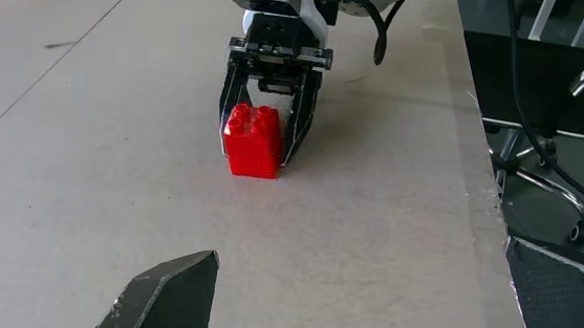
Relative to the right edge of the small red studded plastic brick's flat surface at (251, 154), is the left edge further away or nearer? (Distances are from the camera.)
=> further away
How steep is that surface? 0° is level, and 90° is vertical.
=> 88°
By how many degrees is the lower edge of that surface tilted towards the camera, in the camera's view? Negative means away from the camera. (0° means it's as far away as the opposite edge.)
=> -38
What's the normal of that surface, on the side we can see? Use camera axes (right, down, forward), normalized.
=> x=-0.20, y=0.61, z=-0.77
